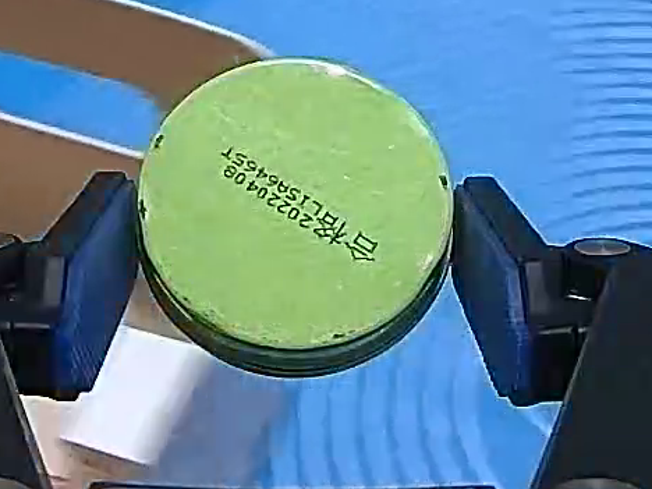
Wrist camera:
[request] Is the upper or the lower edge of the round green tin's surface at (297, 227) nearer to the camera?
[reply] lower
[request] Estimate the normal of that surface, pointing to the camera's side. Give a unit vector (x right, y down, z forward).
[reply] [0.01, -0.40, -0.92]
